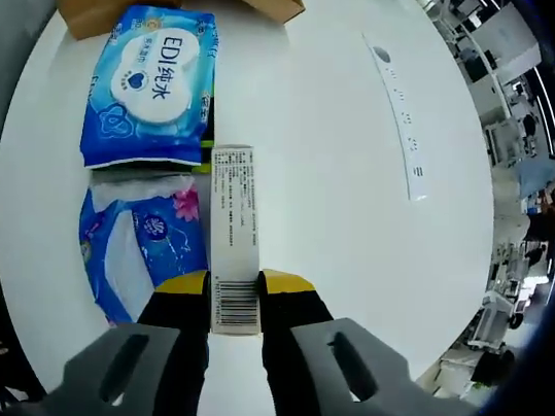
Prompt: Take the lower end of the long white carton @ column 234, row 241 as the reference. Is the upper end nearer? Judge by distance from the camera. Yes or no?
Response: no

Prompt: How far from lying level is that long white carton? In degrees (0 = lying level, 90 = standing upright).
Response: 14 degrees

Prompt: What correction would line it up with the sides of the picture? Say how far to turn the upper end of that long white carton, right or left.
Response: turn it 1 degree right

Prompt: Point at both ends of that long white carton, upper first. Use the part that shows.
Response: column 233, row 145 and column 236, row 335

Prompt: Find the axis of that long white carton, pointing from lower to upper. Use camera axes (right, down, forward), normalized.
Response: (-0.08, -0.96, 0.26)

